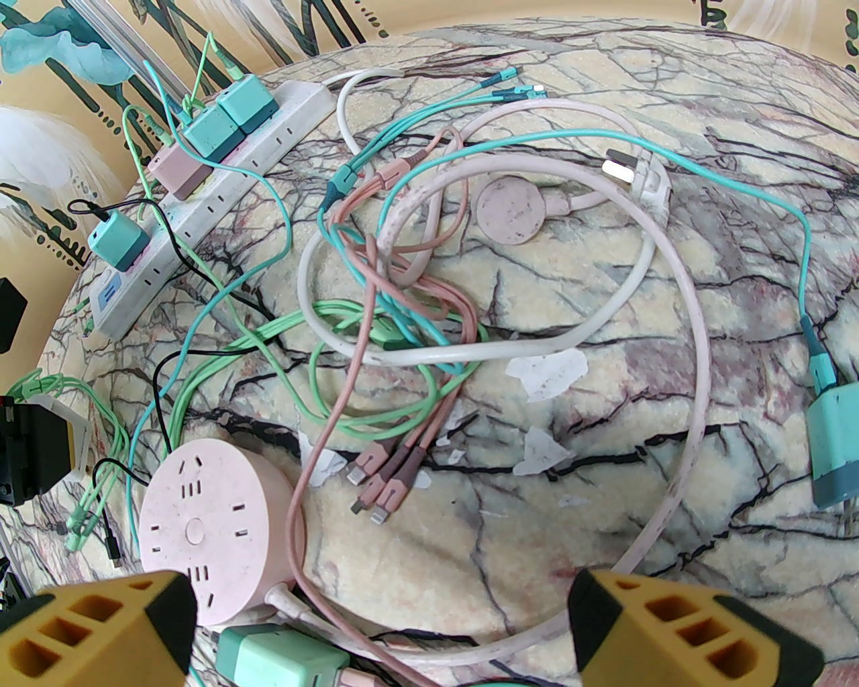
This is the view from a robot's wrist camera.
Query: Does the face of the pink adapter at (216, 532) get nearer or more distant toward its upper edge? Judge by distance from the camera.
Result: more distant
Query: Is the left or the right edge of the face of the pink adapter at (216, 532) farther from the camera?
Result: the left edge
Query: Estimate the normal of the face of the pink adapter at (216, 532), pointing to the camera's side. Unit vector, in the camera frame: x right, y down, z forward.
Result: [-0.33, -0.44, -0.83]
